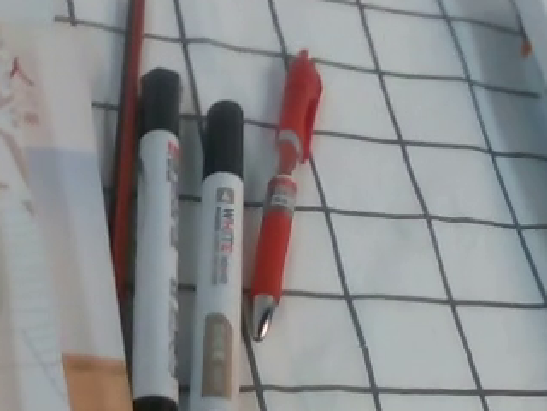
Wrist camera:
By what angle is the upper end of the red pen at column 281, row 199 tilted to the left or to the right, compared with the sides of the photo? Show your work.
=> Ends: upper column 309, row 51; lower column 255, row 339
Result: 11° right
